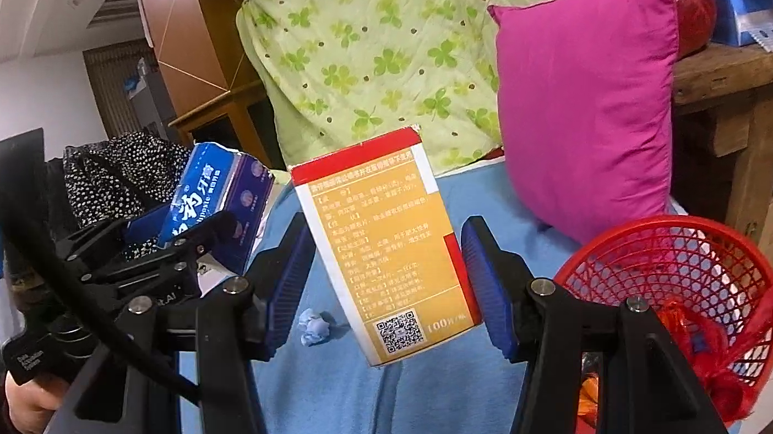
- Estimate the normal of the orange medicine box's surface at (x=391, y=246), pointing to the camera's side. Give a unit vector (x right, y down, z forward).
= [0.08, 0.02, -1.00]
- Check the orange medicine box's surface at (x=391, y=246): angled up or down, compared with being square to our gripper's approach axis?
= Up.
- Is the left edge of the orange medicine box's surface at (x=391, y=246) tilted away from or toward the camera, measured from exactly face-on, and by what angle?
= 6° toward the camera.
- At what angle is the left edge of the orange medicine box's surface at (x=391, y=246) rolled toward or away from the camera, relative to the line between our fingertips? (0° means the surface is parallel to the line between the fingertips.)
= 4° toward the camera.
